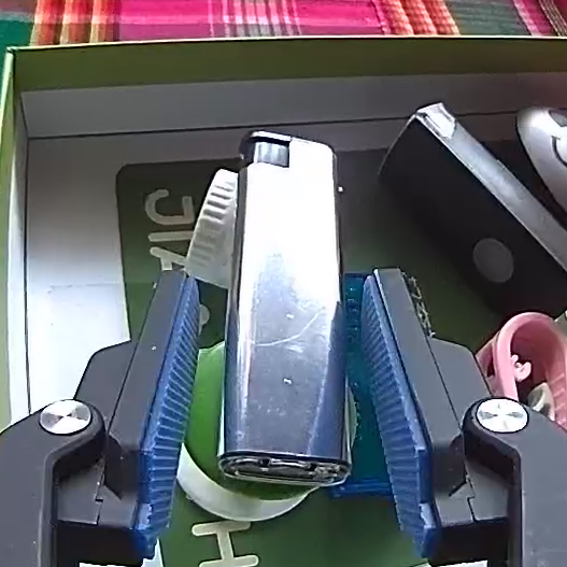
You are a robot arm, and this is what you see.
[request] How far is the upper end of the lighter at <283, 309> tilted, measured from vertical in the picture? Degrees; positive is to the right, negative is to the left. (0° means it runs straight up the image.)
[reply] 0
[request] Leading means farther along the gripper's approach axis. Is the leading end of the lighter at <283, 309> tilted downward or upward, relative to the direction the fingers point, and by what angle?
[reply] upward by 28 degrees
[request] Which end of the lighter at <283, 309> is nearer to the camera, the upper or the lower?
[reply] the lower end
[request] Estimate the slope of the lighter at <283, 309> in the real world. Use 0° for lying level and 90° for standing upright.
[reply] 5 degrees
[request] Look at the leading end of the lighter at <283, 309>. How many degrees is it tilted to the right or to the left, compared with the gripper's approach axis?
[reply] to the right by 1 degree
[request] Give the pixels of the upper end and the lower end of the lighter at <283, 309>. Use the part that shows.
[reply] <283, 131> and <283, 485>
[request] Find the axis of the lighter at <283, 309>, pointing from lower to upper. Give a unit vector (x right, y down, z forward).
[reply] x=0.00, y=-0.84, z=0.54
